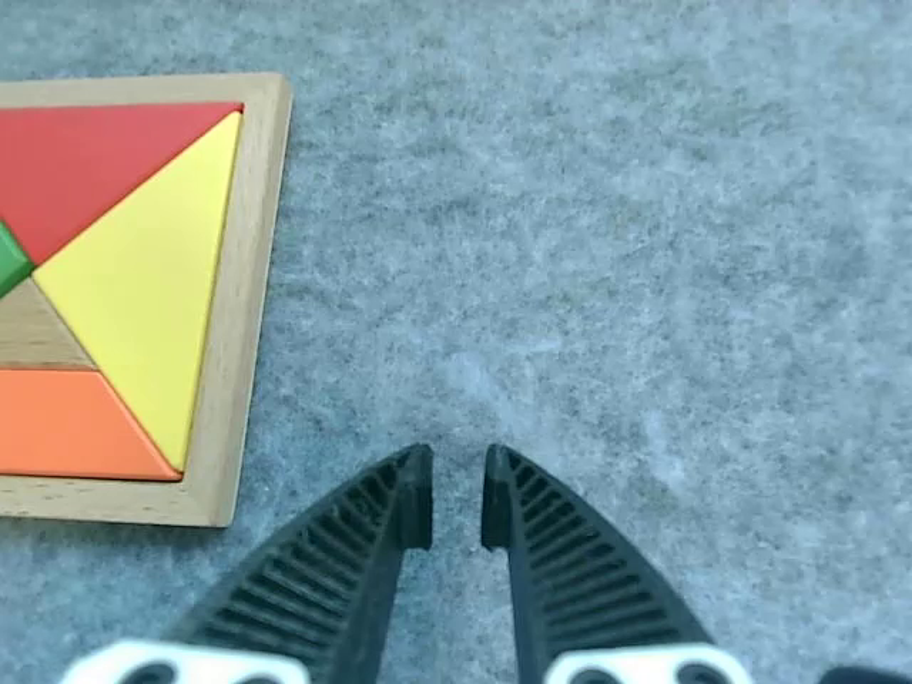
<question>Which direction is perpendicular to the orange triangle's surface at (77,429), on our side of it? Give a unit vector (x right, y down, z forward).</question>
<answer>(-0.11, -0.27, -0.96)</answer>
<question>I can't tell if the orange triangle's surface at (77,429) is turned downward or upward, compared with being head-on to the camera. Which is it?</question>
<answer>up</answer>
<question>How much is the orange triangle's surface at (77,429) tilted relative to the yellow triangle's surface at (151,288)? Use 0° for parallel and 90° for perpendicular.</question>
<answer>1°</answer>
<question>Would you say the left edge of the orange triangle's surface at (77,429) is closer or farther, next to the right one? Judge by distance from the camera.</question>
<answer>farther</answer>
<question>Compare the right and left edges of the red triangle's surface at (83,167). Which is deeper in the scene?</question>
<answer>left</answer>
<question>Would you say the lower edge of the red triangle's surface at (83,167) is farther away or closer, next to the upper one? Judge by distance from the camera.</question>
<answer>closer</answer>
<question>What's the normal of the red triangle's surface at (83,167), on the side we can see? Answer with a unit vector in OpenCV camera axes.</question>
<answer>(-0.12, -0.30, -0.95)</answer>
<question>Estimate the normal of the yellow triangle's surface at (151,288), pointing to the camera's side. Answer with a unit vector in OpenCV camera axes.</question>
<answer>(-0.10, -0.29, -0.95)</answer>
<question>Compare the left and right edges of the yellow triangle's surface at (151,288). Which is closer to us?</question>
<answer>right</answer>
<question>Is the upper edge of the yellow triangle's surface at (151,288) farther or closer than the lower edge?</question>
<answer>farther</answer>
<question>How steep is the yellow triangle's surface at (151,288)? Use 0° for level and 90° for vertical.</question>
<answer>1°</answer>
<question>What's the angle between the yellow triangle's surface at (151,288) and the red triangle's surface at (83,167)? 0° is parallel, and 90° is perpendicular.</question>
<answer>1°</answer>
